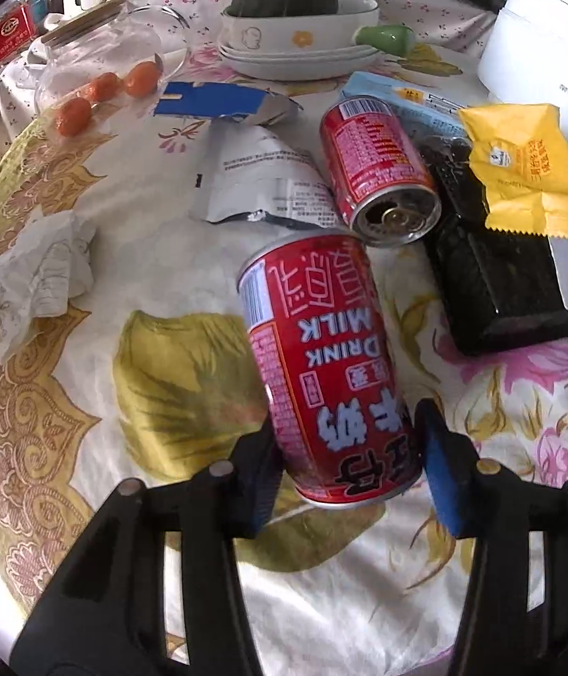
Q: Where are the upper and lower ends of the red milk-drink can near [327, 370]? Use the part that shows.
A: [296, 233] and [362, 505]
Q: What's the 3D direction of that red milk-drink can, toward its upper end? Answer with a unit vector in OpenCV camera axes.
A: x=-0.22, y=-0.97, z=0.05
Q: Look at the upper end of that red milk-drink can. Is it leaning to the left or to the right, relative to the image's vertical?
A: To the left
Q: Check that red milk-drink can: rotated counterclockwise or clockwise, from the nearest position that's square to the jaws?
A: Counterclockwise
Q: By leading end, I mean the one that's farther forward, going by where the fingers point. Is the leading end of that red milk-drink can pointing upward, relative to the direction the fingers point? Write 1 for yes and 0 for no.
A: 1
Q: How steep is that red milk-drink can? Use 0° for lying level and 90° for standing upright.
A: 15°
